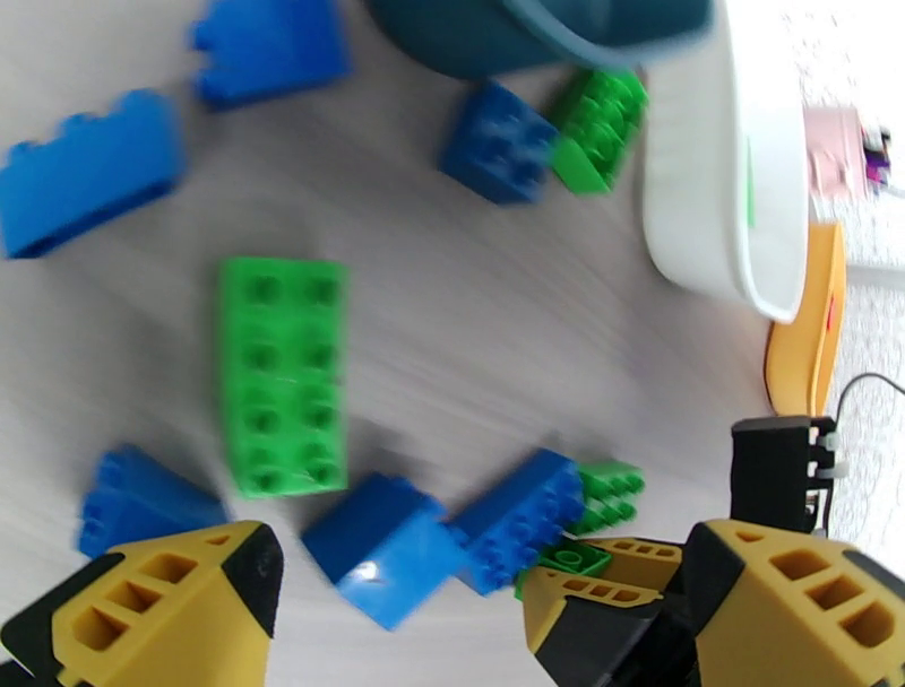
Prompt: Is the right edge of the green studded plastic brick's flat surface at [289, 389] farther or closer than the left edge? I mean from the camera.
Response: farther

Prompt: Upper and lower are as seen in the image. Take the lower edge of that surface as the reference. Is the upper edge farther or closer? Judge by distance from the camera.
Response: closer

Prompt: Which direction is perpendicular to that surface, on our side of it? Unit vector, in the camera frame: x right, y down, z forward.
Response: x=0.59, y=0.11, z=-0.80

